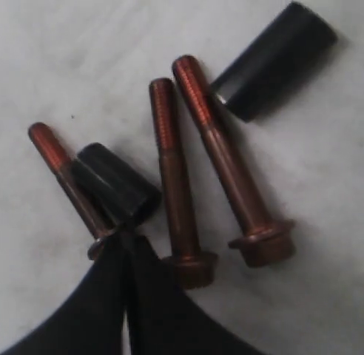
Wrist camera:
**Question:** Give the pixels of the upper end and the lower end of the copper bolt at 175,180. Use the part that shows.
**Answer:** 159,78 and 193,288

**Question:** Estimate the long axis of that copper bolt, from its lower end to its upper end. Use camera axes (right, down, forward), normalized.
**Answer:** (-0.16, -0.98, 0.13)

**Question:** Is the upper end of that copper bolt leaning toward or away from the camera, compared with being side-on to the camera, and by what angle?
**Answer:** away from the camera by 8°

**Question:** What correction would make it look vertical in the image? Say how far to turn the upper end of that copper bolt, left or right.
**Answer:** turn it right by 9°

